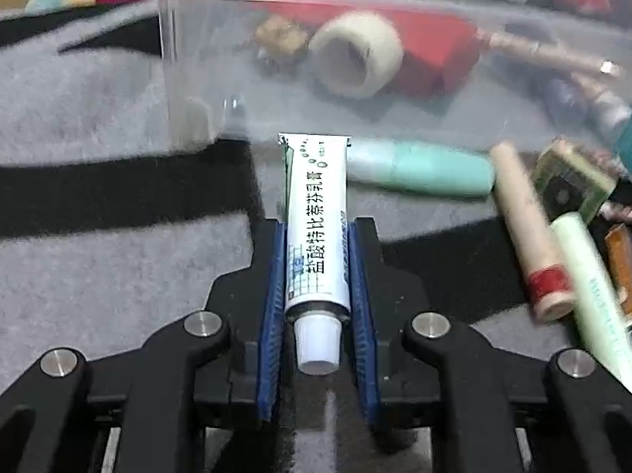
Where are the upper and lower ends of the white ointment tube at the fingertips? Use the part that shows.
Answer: <315, 134> and <319, 375>
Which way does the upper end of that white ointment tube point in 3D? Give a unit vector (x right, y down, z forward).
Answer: (-0.01, -0.81, 0.59)
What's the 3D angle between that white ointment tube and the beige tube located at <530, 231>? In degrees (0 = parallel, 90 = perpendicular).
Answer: 2 degrees
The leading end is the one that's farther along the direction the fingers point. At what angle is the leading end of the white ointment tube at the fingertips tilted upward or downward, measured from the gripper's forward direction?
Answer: up by 24 degrees
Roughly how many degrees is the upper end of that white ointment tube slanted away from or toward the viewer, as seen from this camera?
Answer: away by 37 degrees
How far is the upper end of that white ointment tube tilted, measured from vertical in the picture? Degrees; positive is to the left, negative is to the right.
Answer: 1
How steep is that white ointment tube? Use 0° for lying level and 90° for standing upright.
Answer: 0 degrees
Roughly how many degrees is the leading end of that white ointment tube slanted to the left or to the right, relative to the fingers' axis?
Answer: left by 1 degree
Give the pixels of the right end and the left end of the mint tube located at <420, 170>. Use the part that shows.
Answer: <494, 182> and <345, 158>
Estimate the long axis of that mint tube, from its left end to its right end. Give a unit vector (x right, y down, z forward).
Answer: (0.98, 0.15, 0.12)
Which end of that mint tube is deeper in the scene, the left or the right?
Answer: right
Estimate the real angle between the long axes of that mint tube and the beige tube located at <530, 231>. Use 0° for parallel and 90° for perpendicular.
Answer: 88 degrees
